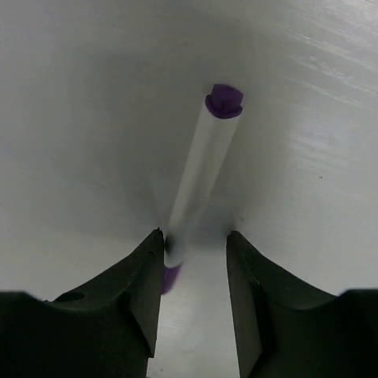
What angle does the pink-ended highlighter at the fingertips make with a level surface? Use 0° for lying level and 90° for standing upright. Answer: 2 degrees
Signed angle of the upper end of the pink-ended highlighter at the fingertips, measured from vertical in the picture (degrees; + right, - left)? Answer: 18
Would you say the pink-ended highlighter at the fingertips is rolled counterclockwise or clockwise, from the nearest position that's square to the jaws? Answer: Clockwise
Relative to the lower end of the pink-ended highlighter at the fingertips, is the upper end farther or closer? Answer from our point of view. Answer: Closer
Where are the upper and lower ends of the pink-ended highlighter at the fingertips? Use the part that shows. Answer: [229, 86] and [161, 292]
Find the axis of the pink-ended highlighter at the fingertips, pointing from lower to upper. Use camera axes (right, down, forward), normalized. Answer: [0.23, -0.73, -0.64]
